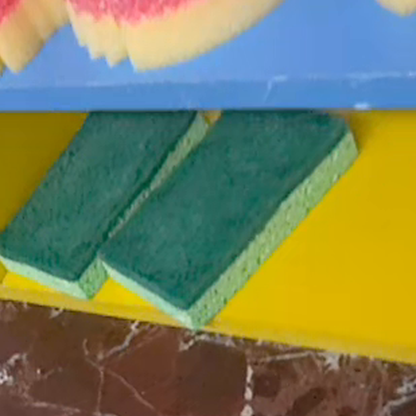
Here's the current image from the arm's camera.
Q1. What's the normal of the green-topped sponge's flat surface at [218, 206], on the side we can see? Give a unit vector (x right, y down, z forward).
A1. [-0.35, -0.67, -0.66]

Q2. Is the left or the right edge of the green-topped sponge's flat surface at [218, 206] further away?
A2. the left edge

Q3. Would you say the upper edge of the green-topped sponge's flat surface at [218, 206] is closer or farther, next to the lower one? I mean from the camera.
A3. farther

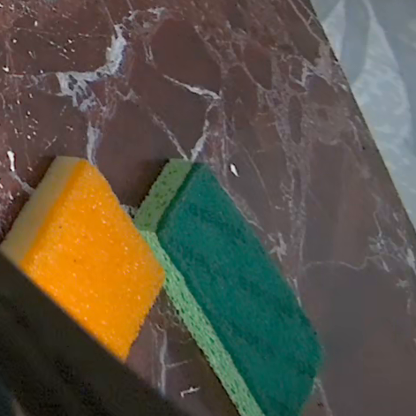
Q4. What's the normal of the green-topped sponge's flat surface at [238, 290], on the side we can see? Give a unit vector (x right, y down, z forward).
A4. [0.86, -0.06, -0.50]

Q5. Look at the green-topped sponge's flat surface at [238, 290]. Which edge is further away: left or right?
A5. the right edge

